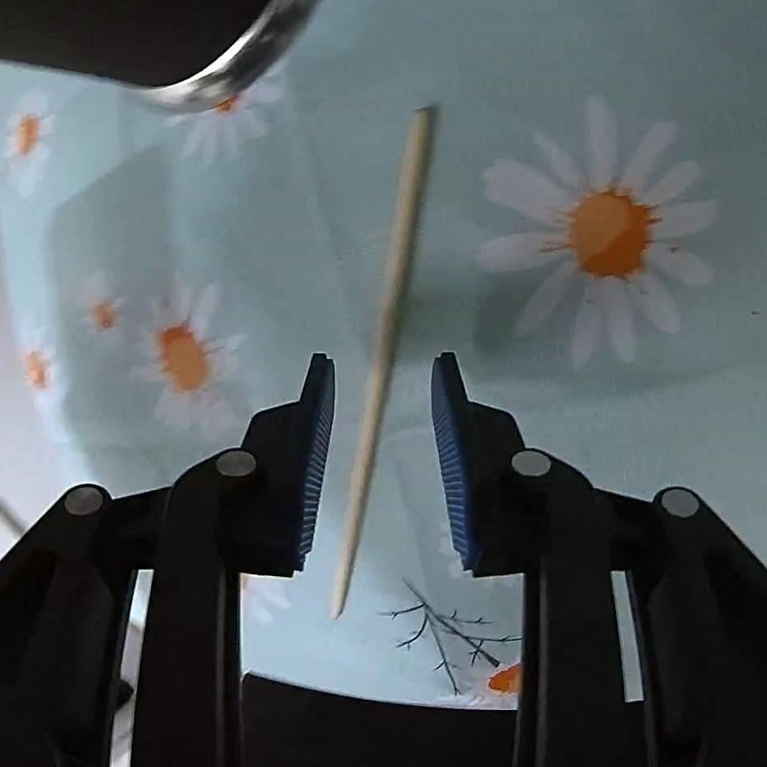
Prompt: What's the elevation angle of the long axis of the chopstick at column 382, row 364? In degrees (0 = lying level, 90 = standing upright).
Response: 0°

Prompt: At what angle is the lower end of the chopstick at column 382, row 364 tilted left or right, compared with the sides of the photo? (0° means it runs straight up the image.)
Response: 10° left

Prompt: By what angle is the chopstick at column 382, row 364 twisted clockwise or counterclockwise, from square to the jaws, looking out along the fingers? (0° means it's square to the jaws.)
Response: 9° clockwise

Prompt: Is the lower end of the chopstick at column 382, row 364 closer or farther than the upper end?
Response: farther

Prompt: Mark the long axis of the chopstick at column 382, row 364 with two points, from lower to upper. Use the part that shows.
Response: column 335, row 619 and column 424, row 105

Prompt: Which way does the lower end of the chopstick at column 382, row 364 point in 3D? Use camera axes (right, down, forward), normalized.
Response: [-0.16, 0.90, 0.40]

